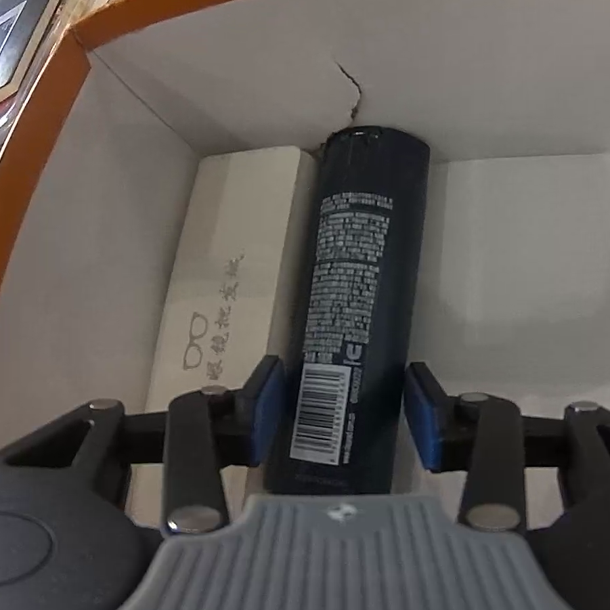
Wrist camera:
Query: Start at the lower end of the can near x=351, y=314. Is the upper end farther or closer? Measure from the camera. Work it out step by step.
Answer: Ends: upper x=375, y=125; lower x=326, y=502
Axis, lower to upper (right, down, forward): [0.15, -0.95, 0.27]
Result: farther
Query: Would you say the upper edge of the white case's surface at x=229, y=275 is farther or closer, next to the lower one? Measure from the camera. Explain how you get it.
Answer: Normal (right, down, forward): [-0.42, -0.28, -0.86]
Result: farther
